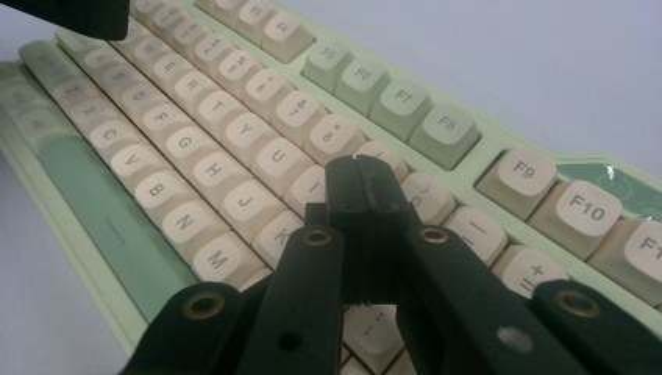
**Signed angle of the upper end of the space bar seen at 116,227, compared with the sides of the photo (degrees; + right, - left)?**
-36

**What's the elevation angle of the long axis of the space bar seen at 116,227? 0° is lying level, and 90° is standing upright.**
0 deg

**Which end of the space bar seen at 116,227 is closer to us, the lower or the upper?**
the lower end

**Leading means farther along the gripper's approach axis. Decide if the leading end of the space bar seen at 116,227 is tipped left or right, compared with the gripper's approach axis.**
left

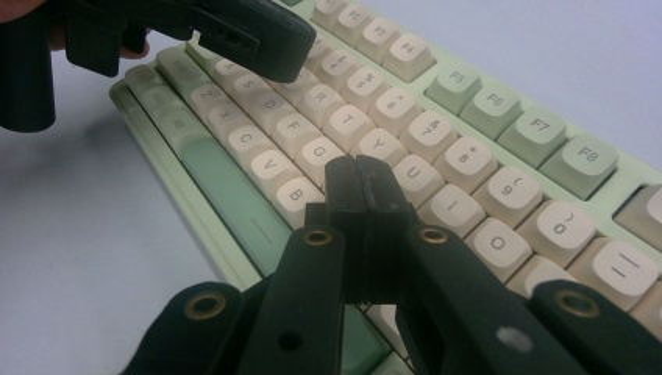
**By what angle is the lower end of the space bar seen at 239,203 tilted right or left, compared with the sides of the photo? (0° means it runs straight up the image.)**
38 deg right

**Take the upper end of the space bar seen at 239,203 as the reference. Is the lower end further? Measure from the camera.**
no

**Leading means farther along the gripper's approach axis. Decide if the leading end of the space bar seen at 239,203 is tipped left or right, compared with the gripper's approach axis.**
left

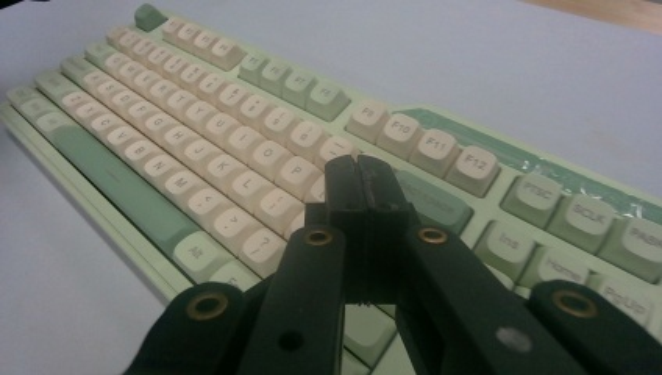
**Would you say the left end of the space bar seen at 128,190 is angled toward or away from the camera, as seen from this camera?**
away from the camera

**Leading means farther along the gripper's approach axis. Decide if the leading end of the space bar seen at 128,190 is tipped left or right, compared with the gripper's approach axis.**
left

